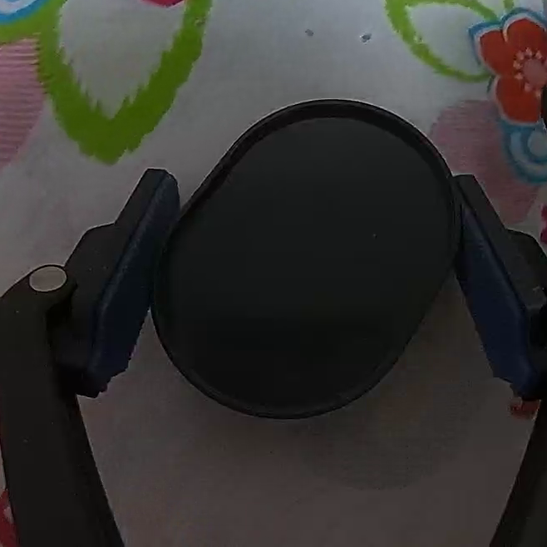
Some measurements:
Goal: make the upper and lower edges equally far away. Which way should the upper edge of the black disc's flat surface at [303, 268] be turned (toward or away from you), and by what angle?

Turn it toward me by 15°

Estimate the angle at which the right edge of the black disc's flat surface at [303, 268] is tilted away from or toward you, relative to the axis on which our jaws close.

Toward me by 2°

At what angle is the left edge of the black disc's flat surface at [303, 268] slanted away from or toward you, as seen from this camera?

Away from me by 1°

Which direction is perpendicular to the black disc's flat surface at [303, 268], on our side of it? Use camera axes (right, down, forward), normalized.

[-0.08, -0.24, -0.97]

